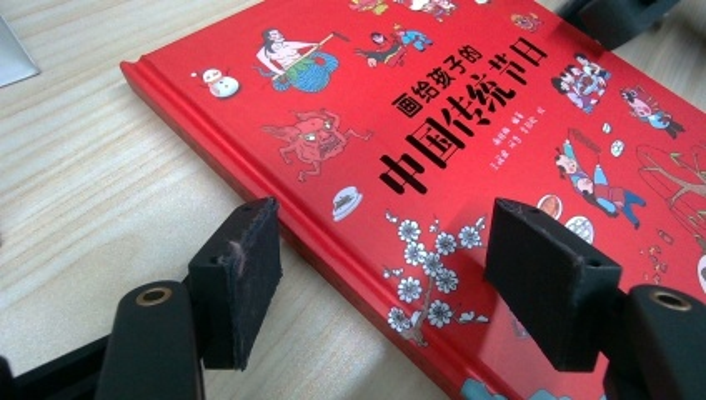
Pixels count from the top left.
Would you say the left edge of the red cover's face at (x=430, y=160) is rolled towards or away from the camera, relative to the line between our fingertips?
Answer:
towards the camera
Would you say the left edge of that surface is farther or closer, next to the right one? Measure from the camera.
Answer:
closer
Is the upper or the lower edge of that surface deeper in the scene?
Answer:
the upper edge
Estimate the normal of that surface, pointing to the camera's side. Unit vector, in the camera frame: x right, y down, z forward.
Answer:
(0.17, -0.44, -0.88)
